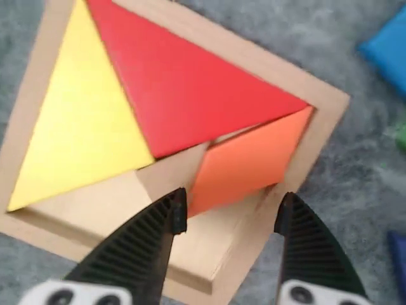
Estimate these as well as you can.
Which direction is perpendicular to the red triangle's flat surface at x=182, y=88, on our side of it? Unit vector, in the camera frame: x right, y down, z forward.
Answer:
x=0.01, y=0.20, z=-0.98
